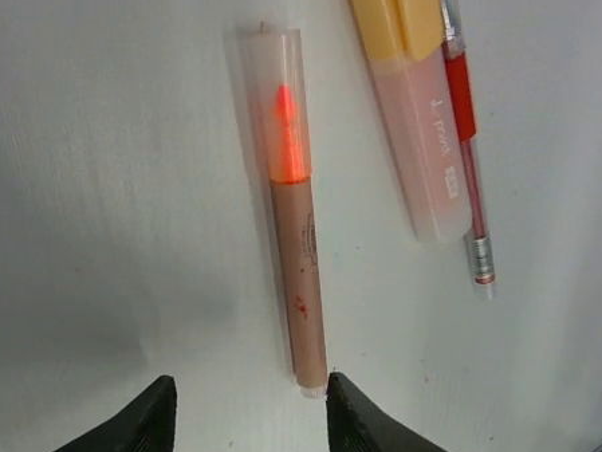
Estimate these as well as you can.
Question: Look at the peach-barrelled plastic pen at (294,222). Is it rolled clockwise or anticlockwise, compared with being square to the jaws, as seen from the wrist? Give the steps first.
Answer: Ends: upper (273,28); lower (312,396)
Axis, lower to upper (right, down, forward): x=-0.10, y=-0.93, z=-0.36
Fingers: x=-0.06, y=-0.65, z=0.76
Result: Anticlockwise.

